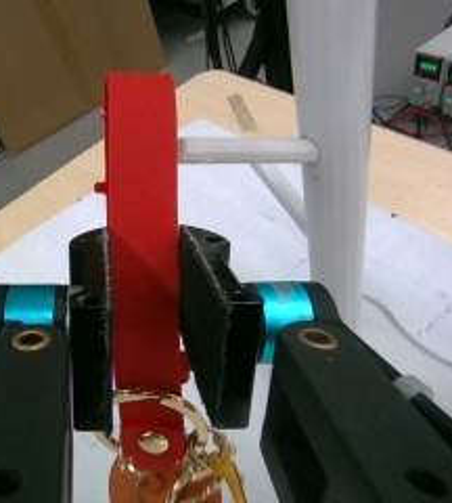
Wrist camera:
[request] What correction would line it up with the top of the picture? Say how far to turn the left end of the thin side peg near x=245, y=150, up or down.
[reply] 0°
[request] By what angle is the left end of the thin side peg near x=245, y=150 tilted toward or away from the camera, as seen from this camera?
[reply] 30° toward
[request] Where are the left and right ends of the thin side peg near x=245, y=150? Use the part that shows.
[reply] x=178, y=151 and x=318, y=150
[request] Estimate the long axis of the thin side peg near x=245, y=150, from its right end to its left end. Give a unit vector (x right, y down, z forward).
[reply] (-0.89, 0.05, -0.46)
